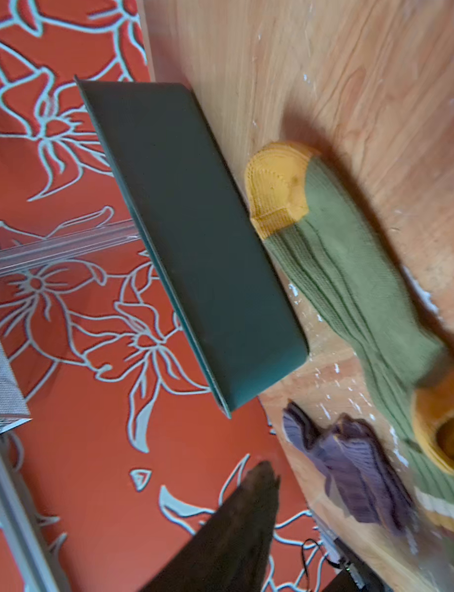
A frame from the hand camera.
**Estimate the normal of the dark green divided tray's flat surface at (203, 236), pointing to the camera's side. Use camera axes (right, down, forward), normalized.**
(0.16, -0.27, -0.95)

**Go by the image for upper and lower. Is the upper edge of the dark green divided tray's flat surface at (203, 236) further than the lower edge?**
yes

